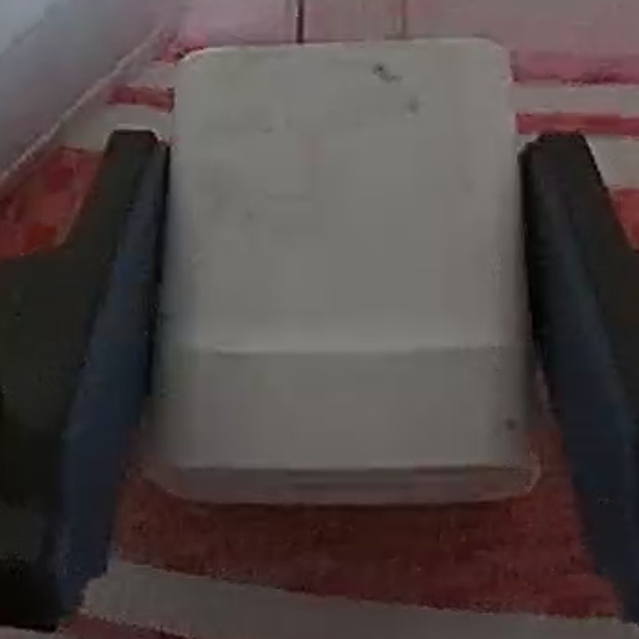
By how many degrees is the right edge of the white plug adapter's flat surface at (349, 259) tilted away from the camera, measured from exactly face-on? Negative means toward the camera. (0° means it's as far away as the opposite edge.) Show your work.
Normal (right, down, forward): [-0.09, -0.31, -0.95]
Result: -4
